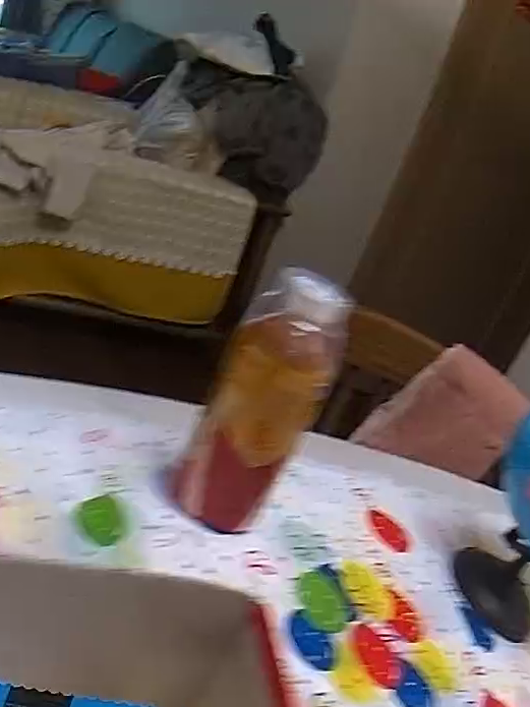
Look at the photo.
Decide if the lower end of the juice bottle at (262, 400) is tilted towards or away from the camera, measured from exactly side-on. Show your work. Ends: lower (200, 523); upper (320, 276)
Axis, upper to lower (right, down, forward): [-0.43, 0.87, 0.25]
Result: away
